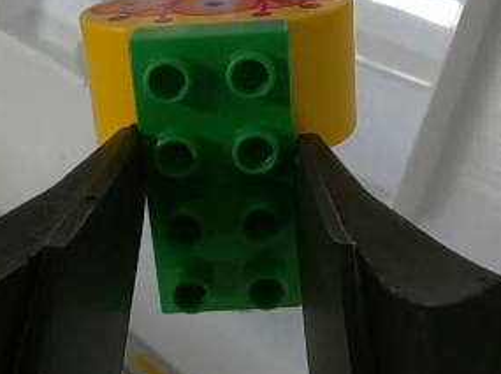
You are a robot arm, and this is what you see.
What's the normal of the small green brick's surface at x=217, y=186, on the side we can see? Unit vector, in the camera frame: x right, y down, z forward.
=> x=-0.04, y=0.45, z=-0.89
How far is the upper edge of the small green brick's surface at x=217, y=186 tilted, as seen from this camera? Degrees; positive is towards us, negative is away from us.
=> 27
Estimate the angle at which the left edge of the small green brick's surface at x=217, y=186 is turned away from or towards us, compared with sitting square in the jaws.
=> 2° away from us
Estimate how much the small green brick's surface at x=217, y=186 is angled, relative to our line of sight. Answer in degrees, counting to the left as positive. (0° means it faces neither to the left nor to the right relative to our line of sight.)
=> 5
